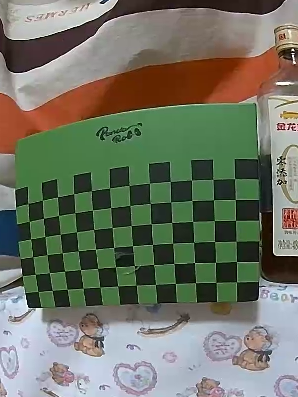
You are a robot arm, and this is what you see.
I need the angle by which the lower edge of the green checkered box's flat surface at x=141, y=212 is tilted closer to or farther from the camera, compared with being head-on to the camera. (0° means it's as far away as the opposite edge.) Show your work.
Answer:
Normal (right, down, forward): [-0.23, -0.05, -0.97]
Result: 0 degrees
